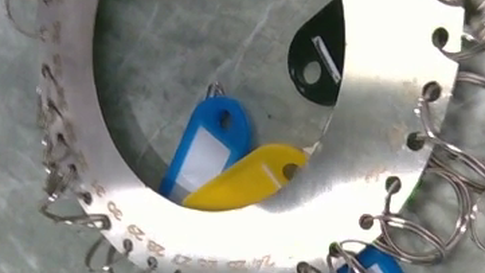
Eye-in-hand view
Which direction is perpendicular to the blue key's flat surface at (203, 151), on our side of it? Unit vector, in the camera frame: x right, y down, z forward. x=-0.59, y=0.01, z=-0.81
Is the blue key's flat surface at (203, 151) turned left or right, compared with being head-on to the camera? Left
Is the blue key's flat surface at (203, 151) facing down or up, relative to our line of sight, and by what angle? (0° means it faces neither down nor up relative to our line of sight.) Down by 3°
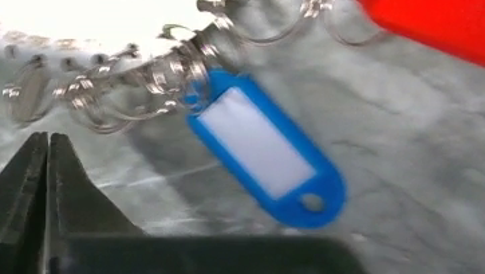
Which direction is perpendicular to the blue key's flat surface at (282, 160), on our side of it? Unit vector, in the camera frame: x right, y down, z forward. x=-0.35, y=0.31, z=-0.89
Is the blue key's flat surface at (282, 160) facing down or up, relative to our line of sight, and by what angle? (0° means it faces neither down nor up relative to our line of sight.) Down by 21°
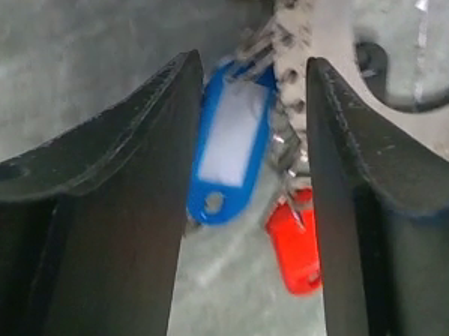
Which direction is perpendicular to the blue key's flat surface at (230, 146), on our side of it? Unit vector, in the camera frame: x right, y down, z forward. x=0.41, y=0.34, z=-0.85
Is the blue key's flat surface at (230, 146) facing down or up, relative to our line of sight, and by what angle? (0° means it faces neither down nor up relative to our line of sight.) Down by 20°
